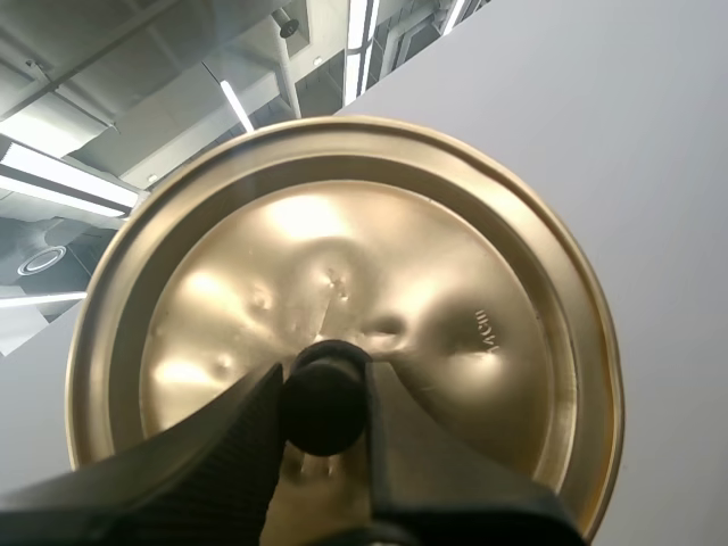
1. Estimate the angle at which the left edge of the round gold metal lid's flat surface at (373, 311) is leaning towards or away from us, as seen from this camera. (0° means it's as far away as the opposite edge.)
5 degrees away
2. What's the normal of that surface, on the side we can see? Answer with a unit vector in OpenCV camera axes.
[-0.11, -0.08, -0.99]
